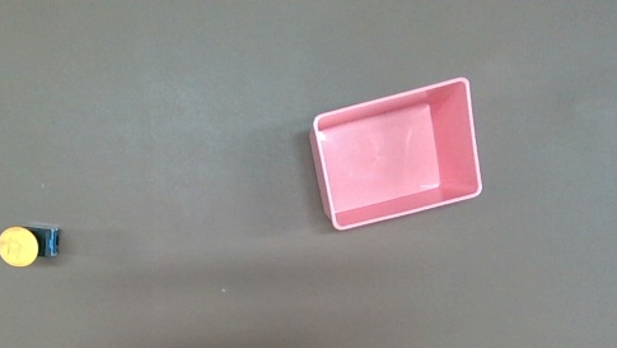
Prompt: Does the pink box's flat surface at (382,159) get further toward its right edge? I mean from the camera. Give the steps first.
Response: Normal (right, down, forward): [0.18, -0.02, -0.98]
Result: yep

